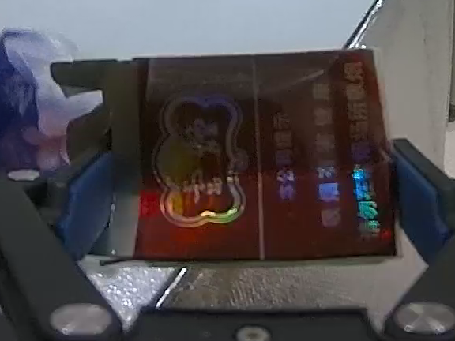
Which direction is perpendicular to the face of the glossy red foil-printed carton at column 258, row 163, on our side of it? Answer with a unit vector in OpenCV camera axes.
(-0.05, -0.28, -0.96)
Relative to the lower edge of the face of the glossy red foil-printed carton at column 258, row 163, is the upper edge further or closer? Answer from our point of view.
further
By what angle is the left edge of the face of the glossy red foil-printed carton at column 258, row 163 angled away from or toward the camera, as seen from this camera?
0°
